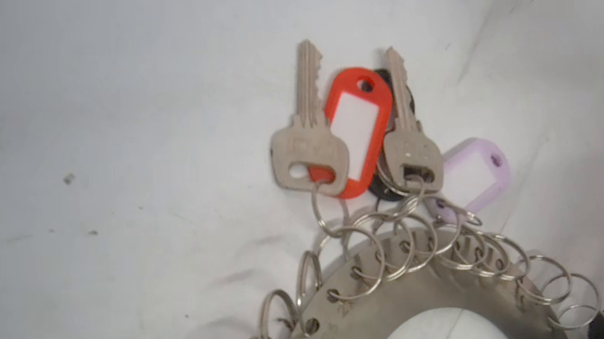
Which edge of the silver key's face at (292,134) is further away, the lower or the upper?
the upper edge
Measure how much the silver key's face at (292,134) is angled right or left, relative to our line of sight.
15 degrees right
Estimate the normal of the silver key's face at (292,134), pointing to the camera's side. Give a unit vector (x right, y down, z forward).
x=0.22, y=-0.51, z=-0.83
